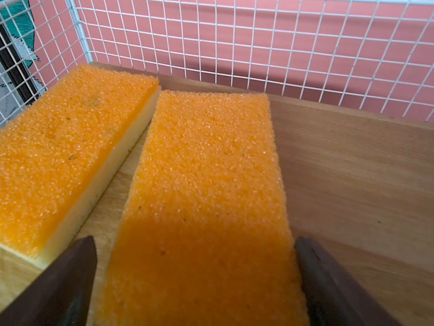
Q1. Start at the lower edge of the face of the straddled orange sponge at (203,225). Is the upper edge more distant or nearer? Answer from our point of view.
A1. More distant

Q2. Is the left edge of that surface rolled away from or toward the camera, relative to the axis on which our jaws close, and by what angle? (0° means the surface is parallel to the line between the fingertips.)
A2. Away from the camera by 2 deg

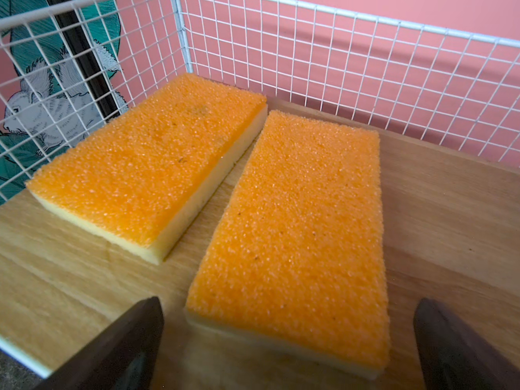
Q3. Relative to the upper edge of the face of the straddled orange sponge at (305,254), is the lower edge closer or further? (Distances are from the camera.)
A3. Closer

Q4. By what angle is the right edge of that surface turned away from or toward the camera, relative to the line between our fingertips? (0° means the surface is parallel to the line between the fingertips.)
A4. Away from the camera by 4 deg

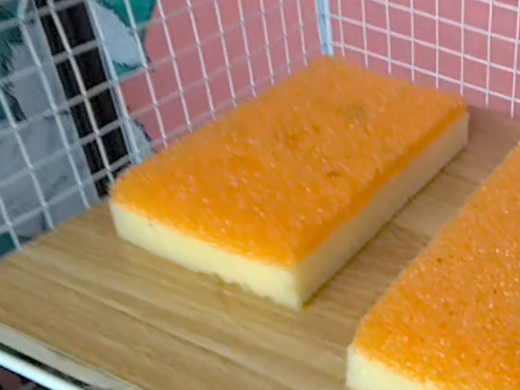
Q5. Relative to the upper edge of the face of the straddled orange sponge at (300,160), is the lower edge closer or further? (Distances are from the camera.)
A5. Closer

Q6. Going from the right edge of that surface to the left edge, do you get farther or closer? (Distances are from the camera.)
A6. Farther

